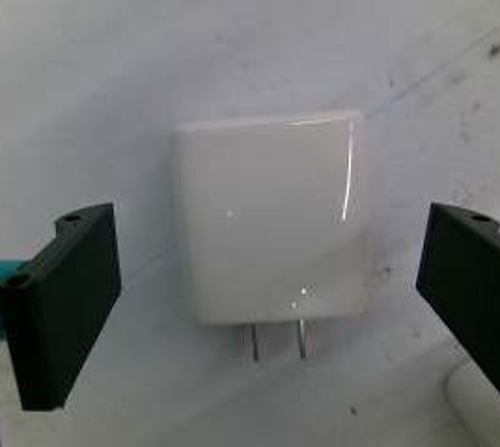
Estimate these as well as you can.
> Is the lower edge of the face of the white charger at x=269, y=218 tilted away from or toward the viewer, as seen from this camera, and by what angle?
8 deg away from the viewer
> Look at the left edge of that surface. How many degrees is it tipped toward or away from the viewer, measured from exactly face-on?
3 deg toward the viewer
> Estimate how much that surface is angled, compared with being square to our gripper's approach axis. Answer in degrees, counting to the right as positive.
-2
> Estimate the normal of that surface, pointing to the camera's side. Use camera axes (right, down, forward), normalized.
(0.00, 0.16, -0.99)
